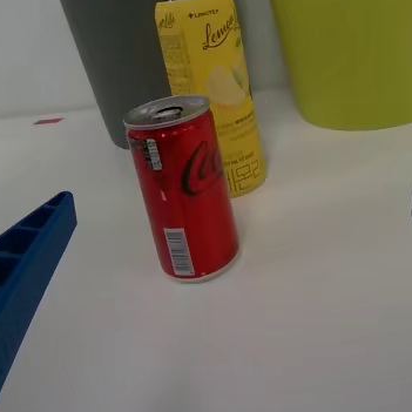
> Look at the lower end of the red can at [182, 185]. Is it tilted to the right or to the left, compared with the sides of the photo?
Right
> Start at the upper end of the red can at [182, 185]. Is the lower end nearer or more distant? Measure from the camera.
More distant
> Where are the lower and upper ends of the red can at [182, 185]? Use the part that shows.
[203, 278] and [162, 99]
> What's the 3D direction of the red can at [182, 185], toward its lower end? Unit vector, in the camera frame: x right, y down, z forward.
[0.20, 0.86, 0.46]
